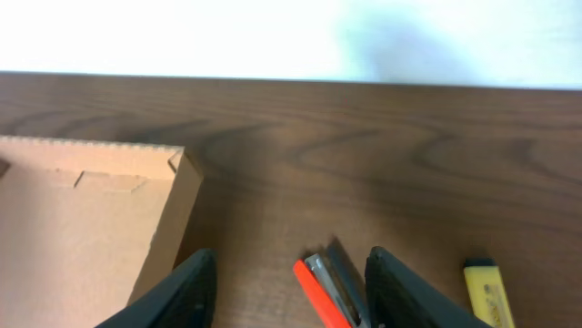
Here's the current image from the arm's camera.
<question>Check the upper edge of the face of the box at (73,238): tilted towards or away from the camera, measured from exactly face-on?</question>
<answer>Away</answer>
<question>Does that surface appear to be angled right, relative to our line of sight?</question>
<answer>No</answer>
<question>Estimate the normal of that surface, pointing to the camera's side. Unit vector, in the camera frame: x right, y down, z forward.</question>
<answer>x=-0.12, y=-0.53, z=-0.84</answer>
